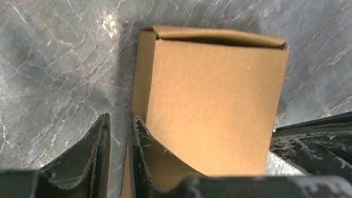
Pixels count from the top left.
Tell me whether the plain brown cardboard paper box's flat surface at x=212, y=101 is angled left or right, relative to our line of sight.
right
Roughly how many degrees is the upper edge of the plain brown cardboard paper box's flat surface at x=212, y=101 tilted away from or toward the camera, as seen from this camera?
20 degrees toward
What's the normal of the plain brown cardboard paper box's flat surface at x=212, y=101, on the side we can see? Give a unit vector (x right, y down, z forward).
x=0.43, y=0.28, z=-0.86
